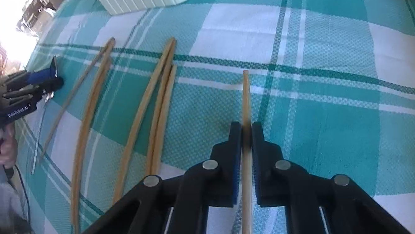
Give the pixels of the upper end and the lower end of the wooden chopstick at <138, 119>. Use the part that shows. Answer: <173, 38> and <116, 204>
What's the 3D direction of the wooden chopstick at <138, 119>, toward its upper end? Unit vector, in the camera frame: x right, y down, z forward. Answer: (0.29, -0.94, 0.17)
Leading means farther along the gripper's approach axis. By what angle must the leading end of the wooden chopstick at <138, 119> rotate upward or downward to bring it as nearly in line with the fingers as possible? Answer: Turn it 50° down.
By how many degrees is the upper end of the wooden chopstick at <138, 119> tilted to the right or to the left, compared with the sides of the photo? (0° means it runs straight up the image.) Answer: 19° right.
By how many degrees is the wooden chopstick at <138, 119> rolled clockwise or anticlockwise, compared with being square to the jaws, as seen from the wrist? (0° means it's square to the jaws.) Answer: 17° clockwise.
